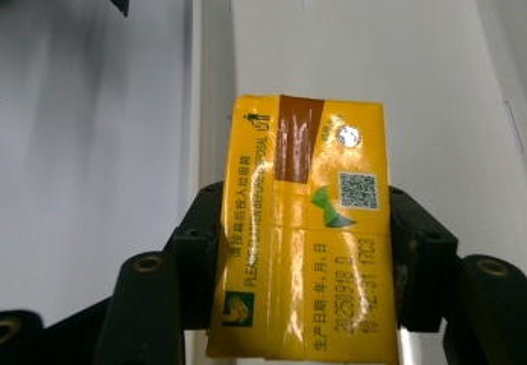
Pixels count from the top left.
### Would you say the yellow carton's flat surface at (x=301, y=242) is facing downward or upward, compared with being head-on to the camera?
Up.

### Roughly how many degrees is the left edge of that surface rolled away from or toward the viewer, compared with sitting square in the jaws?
Away by 1°.

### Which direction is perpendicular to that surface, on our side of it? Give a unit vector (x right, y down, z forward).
x=-0.02, y=-0.36, z=-0.93

